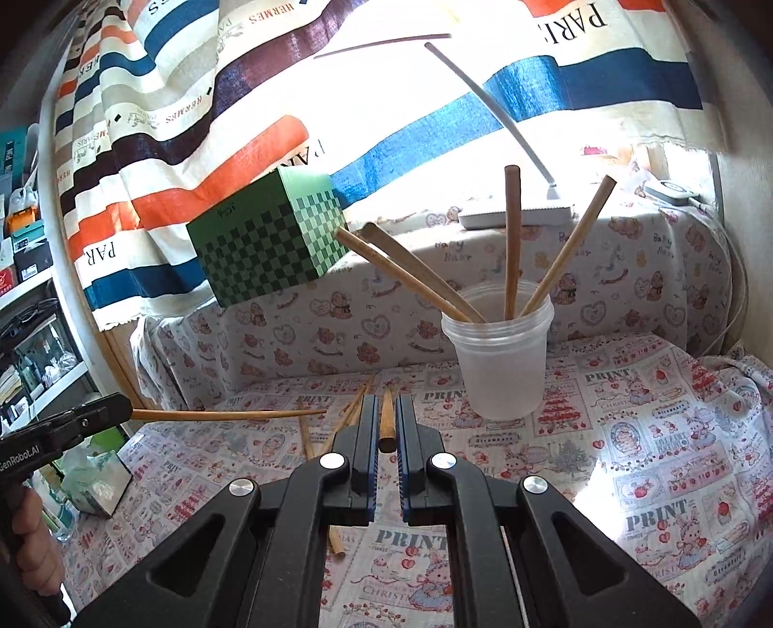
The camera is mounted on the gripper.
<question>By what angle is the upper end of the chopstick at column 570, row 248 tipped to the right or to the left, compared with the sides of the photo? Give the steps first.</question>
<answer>Ends: upper column 611, row 177; lower column 523, row 317
Result: 32 degrees right.</answer>
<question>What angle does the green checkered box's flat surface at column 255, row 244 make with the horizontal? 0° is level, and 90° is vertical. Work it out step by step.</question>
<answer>Normal (right, down, forward): [-0.20, 0.47, -0.86]
Up: [-0.29, -0.90, -0.34]
Result: 86 degrees.</answer>
